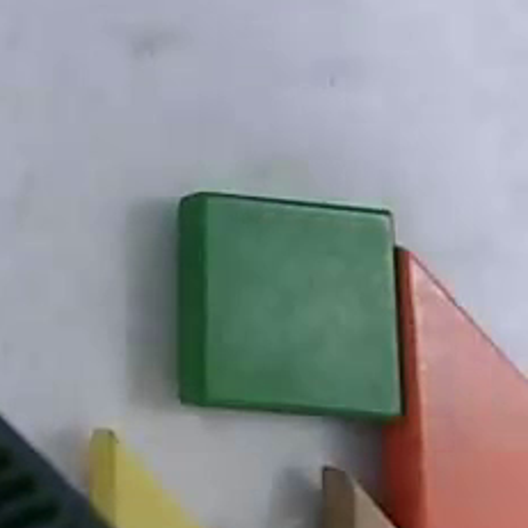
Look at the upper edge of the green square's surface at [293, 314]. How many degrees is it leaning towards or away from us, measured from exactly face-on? away from us by 3°
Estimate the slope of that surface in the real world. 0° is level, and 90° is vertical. 1°
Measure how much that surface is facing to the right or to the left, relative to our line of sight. to the right by 31°
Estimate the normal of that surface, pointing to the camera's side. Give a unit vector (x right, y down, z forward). x=0.50, y=-0.09, z=-0.86
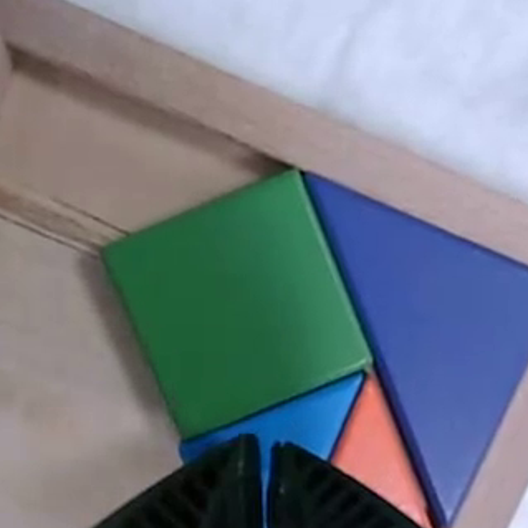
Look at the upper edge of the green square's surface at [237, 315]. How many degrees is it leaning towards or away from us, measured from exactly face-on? towards us by 4°
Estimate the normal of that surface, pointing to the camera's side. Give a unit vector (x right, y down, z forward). x=-0.03, y=0.00, z=-1.00
